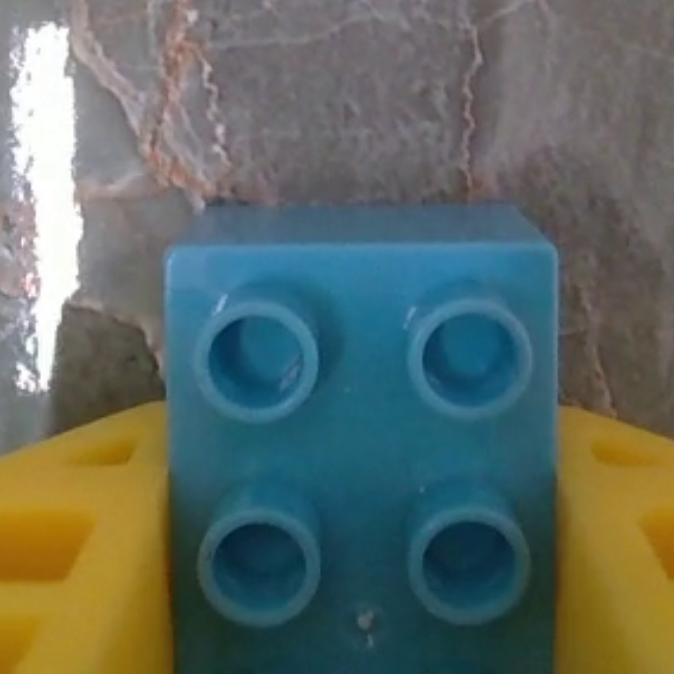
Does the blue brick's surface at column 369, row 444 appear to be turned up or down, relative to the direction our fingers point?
Up
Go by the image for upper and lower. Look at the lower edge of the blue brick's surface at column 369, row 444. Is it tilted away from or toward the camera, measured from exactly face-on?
Away from the camera
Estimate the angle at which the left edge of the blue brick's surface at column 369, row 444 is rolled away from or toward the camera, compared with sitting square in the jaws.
2 degrees toward the camera
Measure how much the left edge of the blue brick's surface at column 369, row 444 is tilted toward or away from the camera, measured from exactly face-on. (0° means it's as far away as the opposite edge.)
2 degrees toward the camera
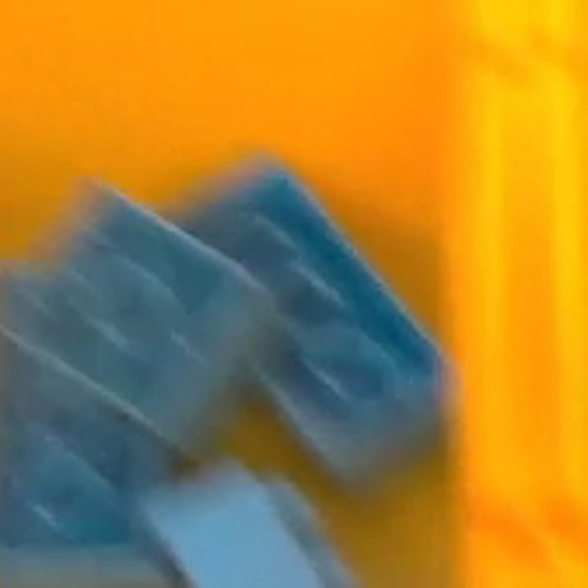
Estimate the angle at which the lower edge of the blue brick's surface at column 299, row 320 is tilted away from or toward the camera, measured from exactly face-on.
34 degrees toward the camera
